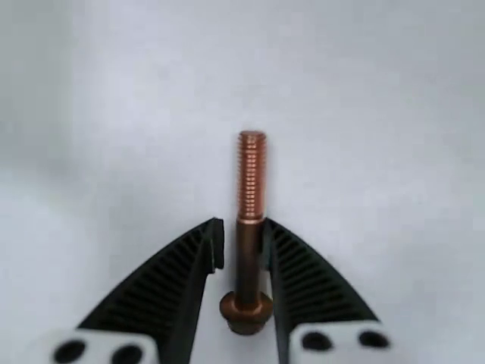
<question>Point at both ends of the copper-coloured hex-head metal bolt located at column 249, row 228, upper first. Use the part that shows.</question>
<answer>column 253, row 131 and column 245, row 334</answer>
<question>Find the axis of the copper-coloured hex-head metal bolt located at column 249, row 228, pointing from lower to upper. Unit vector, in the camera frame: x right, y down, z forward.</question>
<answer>x=0.03, y=-0.97, z=-0.23</answer>
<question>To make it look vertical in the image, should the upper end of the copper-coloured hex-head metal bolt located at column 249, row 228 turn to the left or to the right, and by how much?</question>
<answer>Turn it left by 2 deg.</answer>
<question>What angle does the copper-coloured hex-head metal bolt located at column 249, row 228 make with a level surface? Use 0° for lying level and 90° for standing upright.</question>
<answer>8 deg.</answer>
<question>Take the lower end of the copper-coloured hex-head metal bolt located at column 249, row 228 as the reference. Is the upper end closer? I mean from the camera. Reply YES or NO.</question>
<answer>YES</answer>
